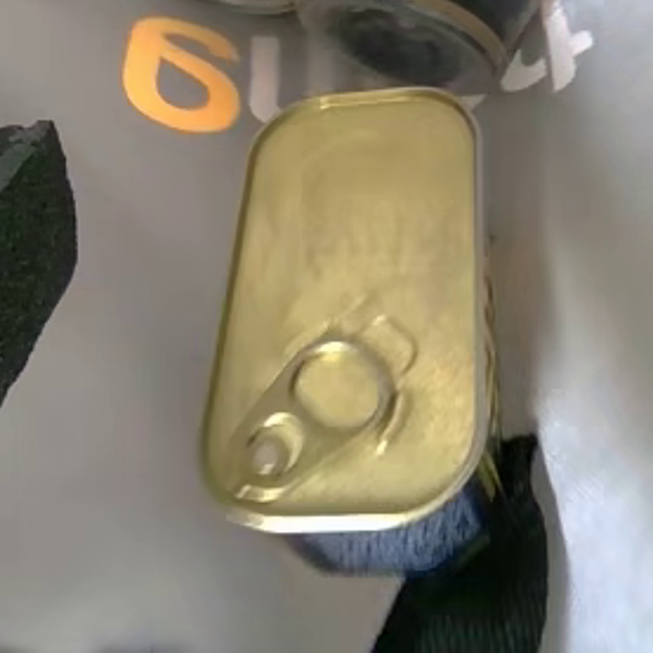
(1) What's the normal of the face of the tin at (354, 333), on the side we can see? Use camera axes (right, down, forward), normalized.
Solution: (-0.22, -0.21, -0.95)
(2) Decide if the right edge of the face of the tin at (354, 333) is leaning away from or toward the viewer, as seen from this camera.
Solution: Toward.
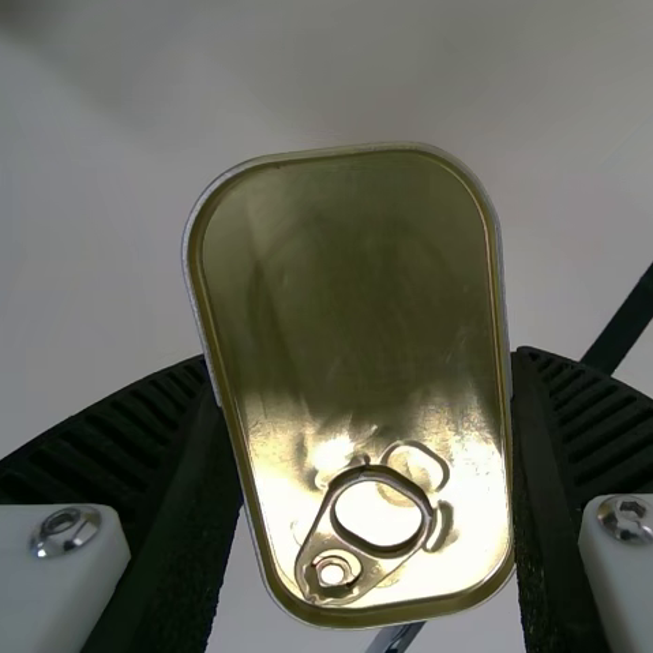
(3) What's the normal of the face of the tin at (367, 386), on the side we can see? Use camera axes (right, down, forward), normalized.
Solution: (-0.08, 0.13, -0.99)
